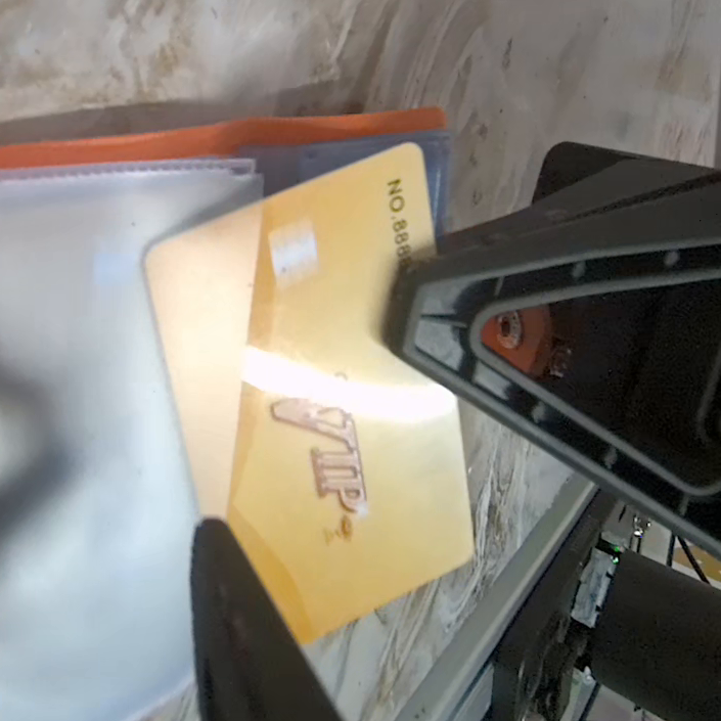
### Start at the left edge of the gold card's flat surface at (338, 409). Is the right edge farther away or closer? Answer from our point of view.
Farther away.

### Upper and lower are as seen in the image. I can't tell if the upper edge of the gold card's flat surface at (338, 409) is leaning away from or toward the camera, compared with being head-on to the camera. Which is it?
Toward.

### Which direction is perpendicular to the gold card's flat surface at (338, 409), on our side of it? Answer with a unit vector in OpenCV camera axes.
(0.58, 0.35, -0.73)

